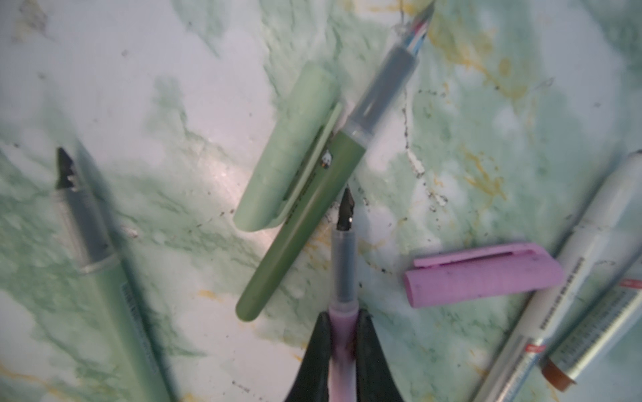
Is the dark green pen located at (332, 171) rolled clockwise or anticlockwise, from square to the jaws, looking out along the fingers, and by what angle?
34 deg clockwise

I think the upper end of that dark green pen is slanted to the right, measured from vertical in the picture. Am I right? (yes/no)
yes

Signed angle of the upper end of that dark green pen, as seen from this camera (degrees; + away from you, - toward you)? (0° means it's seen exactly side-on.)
-10

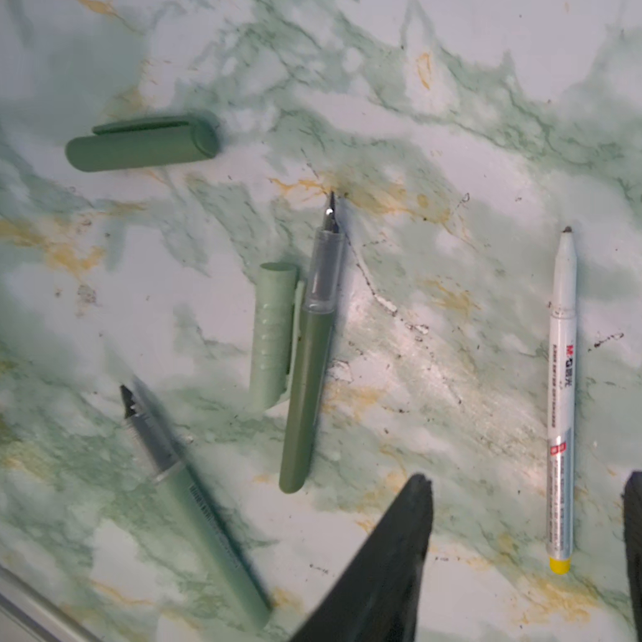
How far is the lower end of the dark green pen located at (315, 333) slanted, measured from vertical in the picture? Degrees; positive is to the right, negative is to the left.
-9

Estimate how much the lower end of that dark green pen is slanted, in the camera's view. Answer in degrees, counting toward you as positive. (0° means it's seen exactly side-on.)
-26

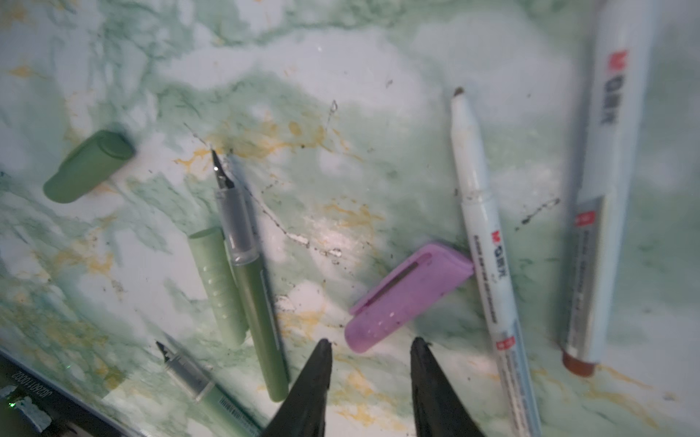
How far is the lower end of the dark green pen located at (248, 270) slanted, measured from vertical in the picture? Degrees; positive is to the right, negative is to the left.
14

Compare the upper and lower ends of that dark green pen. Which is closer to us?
upper

